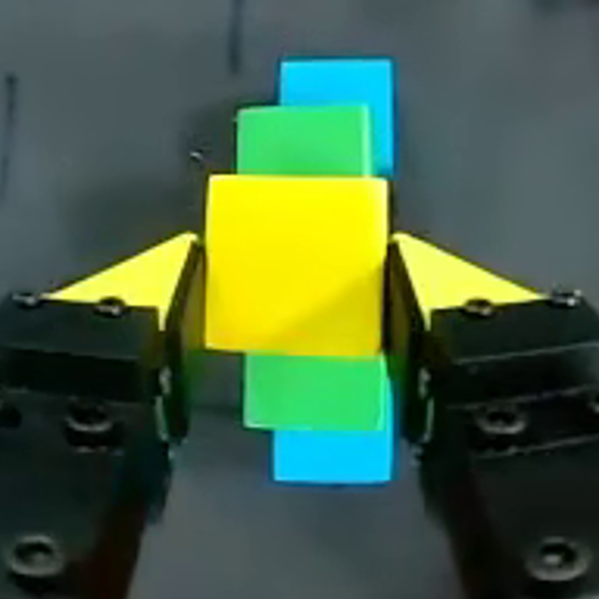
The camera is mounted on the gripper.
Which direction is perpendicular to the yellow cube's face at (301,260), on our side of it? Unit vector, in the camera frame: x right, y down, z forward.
x=-0.09, y=0.10, z=-0.99
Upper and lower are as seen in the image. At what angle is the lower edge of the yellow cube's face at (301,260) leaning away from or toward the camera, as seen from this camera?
2 degrees away.
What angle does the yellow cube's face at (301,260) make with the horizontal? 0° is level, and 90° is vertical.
4 degrees.
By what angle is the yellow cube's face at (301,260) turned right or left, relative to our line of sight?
5 degrees left.
